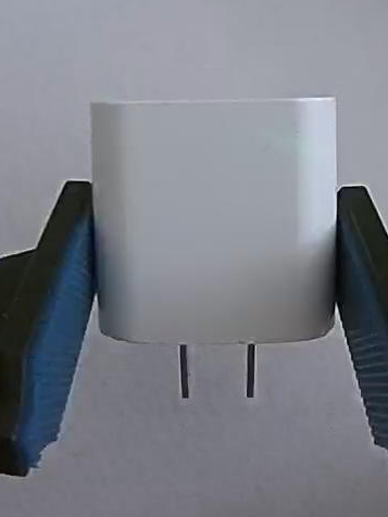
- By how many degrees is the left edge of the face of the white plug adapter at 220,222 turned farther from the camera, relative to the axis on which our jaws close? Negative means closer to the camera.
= -3
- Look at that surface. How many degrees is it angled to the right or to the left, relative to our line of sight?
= To the right by 4°
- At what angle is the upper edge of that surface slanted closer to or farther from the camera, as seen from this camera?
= Closer to the camera by 8°
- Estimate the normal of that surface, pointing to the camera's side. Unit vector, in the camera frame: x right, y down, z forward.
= (0.03, 0.19, -0.98)
